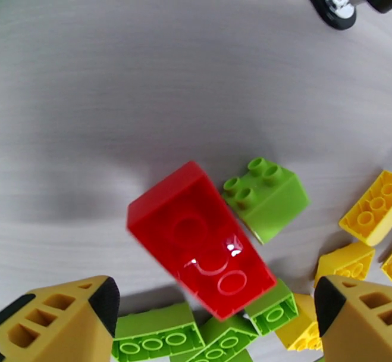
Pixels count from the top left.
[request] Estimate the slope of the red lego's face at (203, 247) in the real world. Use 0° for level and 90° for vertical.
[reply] 1°
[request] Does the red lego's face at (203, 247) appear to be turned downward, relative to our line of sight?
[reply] Yes
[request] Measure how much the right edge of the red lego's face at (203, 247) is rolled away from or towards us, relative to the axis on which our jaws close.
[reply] 16° away
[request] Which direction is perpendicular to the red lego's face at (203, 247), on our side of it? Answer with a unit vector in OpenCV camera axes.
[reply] x=0.24, y=0.25, z=-0.94
